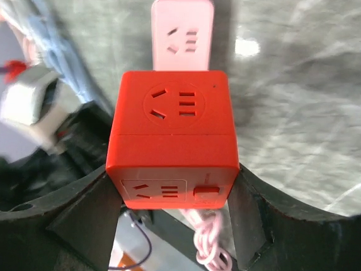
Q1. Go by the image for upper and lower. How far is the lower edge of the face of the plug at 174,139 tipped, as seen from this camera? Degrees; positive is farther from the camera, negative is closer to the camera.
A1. -28

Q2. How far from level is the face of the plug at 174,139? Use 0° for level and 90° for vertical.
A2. 76°

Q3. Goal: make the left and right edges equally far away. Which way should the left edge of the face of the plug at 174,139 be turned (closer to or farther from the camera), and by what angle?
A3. turn it 2° closer to the camera

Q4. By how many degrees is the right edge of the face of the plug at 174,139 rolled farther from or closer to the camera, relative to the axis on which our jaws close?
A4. 0°

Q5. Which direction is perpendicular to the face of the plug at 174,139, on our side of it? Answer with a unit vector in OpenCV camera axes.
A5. (-0.02, -0.49, -0.87)

